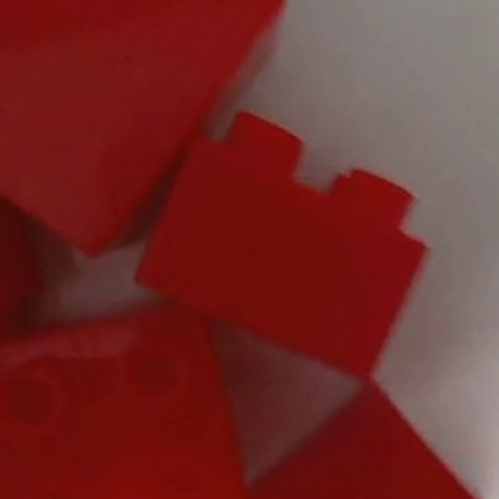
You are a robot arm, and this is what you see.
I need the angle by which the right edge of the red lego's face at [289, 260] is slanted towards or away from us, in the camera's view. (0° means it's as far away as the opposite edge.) Away from us by 5 degrees
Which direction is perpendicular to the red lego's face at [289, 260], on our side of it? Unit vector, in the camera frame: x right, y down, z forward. x=0.05, y=0.04, z=-1.00
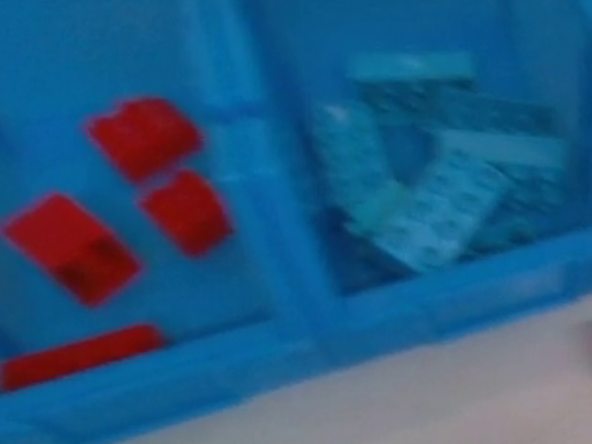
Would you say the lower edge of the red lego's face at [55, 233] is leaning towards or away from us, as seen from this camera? Towards us
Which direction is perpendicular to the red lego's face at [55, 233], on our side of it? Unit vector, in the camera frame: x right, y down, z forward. x=-0.27, y=-0.60, z=-0.75
